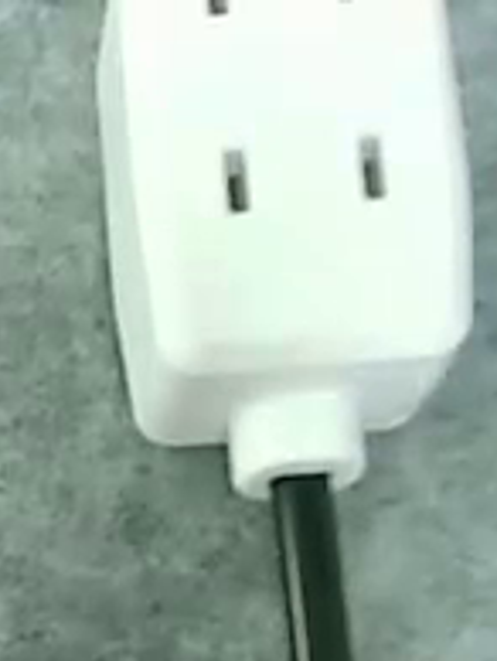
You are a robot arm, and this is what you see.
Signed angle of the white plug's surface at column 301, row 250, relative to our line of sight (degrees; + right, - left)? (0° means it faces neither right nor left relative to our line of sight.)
11
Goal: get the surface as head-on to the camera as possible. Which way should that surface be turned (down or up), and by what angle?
turn it 26° down
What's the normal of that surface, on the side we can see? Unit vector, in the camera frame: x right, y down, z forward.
[0.15, -0.39, -0.91]
